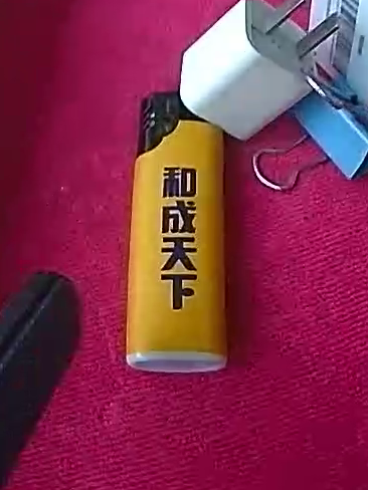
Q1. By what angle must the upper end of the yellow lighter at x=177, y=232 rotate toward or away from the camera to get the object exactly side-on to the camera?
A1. Turn it 29 degrees toward the camera

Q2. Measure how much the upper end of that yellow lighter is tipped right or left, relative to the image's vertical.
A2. 0 degrees

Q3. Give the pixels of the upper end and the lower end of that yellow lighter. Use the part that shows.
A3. x=181, y=93 and x=180, y=372

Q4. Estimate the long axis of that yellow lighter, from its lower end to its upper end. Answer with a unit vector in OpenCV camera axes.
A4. [0.00, -0.90, 0.45]

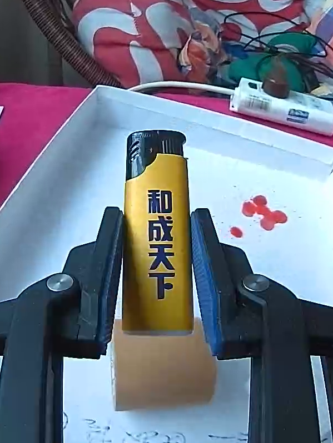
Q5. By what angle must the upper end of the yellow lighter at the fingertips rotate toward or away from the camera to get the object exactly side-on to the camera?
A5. Turn it 16 degrees toward the camera

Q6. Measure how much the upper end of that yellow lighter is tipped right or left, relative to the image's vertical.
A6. 2 degrees left

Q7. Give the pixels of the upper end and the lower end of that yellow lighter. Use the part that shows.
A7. x=152, y=130 and x=160, y=335

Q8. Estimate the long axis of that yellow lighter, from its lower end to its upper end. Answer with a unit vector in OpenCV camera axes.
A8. [-0.05, -0.96, 0.28]

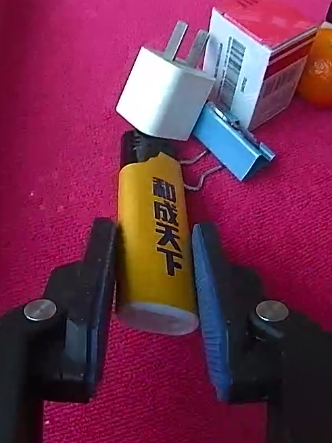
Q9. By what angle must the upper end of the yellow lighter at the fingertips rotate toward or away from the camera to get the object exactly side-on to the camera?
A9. Turn it 39 degrees toward the camera

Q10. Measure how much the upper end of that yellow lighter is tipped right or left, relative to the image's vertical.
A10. 5 degrees left

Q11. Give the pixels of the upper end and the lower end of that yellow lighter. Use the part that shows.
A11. x=145, y=129 and x=162, y=336

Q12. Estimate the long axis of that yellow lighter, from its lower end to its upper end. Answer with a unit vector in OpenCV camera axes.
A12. [-0.08, -0.78, 0.61]

